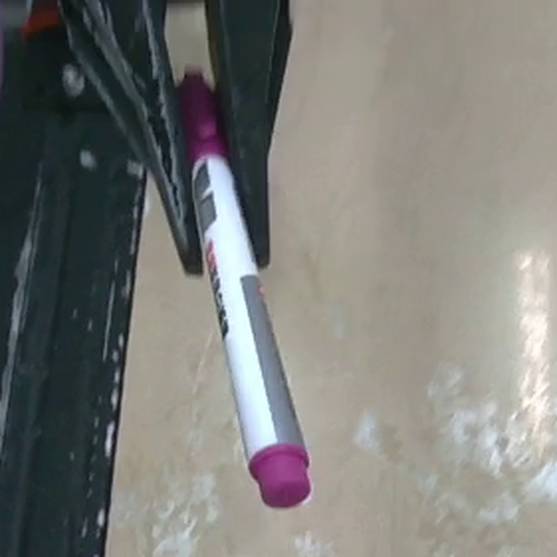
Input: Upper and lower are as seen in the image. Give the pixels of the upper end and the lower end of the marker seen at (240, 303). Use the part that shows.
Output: (188, 72) and (286, 507)
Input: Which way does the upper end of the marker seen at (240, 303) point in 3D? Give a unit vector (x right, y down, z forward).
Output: (-0.17, -0.62, 0.77)
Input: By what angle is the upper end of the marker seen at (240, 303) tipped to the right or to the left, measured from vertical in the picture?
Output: To the left by 13 degrees.
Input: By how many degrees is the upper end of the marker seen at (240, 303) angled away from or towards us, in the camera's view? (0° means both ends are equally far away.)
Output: Away from us by 54 degrees.
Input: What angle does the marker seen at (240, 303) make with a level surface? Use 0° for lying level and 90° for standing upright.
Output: 22 degrees.
